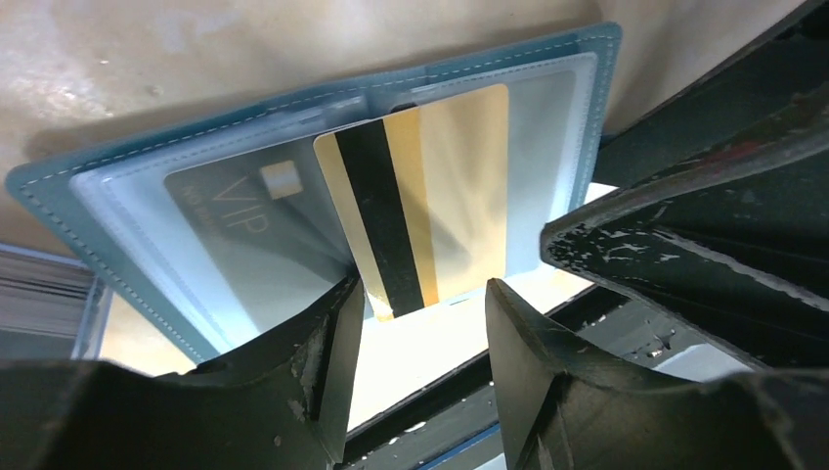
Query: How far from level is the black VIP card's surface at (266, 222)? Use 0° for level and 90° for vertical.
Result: 1°
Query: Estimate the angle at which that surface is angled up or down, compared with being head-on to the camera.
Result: down by 39°
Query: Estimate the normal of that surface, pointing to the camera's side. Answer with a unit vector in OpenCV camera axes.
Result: (0.31, 0.65, -0.70)
